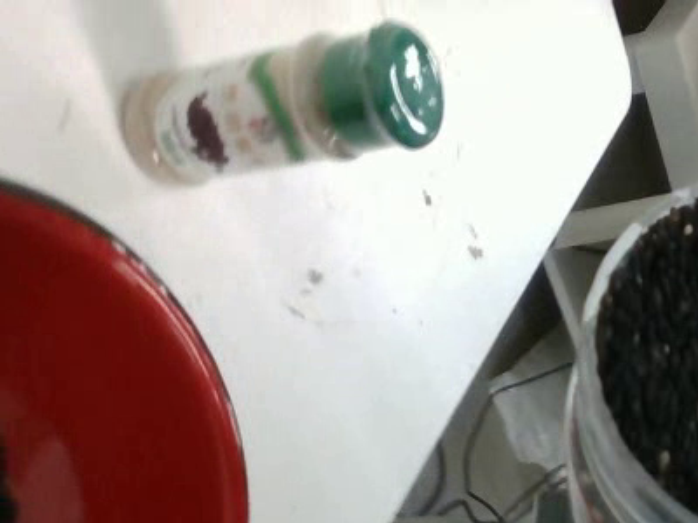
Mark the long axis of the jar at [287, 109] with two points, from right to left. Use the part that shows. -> [439, 75] and [128, 144]
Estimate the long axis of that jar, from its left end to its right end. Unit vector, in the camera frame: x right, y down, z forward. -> [0.82, -0.14, -0.55]
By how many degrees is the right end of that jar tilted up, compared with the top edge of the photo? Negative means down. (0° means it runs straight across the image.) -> 13
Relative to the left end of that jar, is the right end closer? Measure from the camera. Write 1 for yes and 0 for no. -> 1
